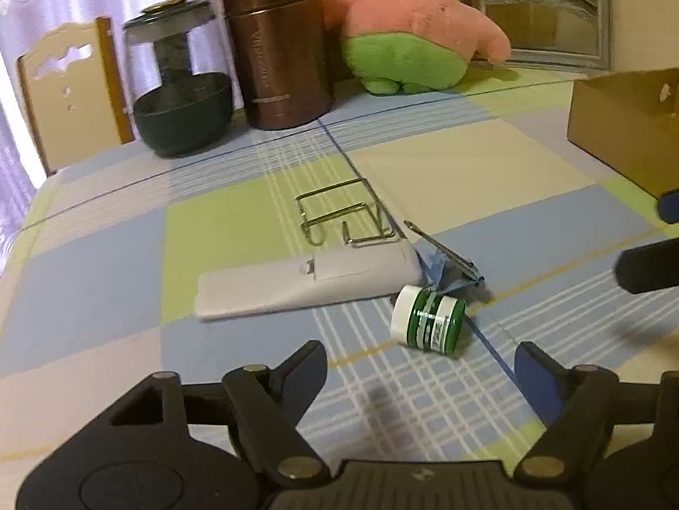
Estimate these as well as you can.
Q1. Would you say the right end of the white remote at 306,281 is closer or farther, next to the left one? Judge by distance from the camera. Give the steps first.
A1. Ends: right 421,261; left 192,300
Axis, left to right (right, down, forward): [0.98, -0.17, -0.13]
Result: Closer

